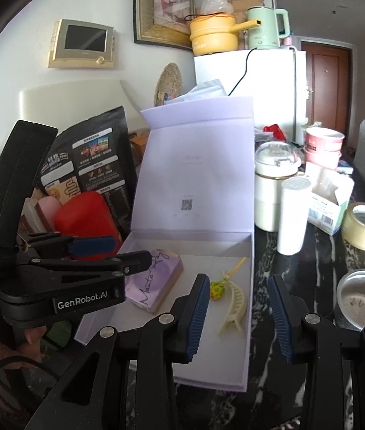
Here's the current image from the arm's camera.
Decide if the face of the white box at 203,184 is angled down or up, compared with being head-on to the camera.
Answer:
Up.
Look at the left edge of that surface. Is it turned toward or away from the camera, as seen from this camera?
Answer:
Away from the camera.
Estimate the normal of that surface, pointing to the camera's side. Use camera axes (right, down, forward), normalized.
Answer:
(-0.36, -0.24, -0.90)
